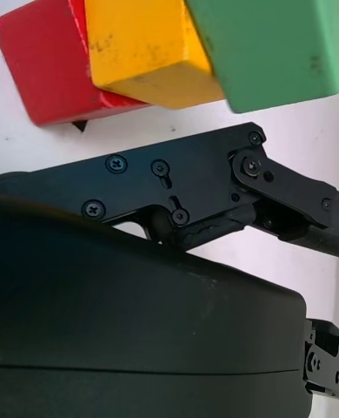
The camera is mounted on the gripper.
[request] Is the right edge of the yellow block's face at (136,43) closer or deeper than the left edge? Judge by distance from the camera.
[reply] Closer.
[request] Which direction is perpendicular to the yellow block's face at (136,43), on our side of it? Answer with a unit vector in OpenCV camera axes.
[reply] x=-0.63, y=0.15, z=-0.76
